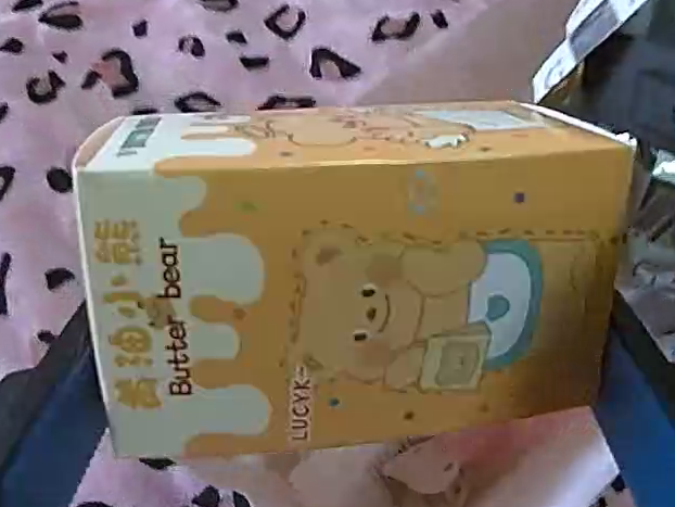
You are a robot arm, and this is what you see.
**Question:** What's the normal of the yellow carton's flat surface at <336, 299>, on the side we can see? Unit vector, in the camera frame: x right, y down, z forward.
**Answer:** (0.15, 0.34, -0.93)

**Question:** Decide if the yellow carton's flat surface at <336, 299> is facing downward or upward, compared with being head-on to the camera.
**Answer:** down

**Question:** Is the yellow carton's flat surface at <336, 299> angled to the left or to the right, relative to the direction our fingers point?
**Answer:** right

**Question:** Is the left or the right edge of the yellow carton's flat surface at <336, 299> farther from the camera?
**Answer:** right

